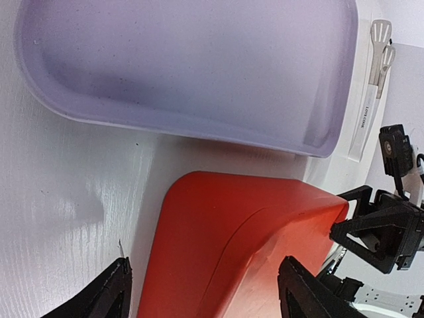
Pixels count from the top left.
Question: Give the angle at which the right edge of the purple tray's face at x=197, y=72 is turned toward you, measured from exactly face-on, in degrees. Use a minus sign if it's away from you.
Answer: -36

